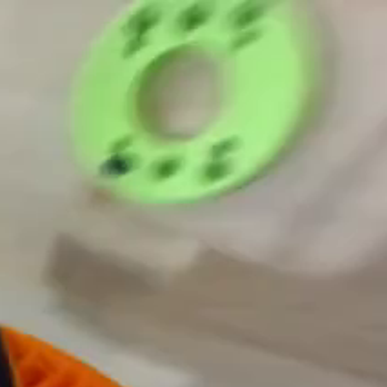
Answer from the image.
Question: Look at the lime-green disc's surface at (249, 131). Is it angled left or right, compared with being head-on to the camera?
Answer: Left

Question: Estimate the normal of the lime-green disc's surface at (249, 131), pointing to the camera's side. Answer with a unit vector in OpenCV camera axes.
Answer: [-0.22, 0.05, -0.97]

